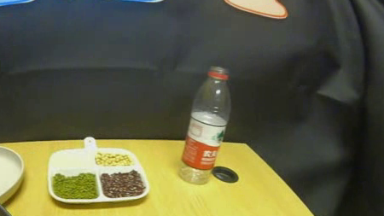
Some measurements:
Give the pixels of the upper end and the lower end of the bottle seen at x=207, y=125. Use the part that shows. x=218, y=67 and x=191, y=183
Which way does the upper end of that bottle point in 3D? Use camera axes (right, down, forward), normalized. x=0.20, y=-0.97, z=-0.10
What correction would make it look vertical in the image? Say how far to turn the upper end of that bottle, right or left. Turn it left by 13 degrees.
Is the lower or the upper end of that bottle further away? The lower end.
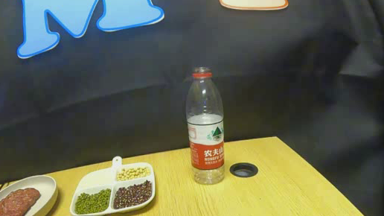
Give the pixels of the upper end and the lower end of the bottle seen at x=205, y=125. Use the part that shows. x=200, y=67 and x=209, y=184
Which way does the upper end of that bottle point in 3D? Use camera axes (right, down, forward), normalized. x=-0.08, y=-1.00, z=-0.03
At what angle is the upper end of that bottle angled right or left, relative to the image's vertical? Left by 5 degrees.
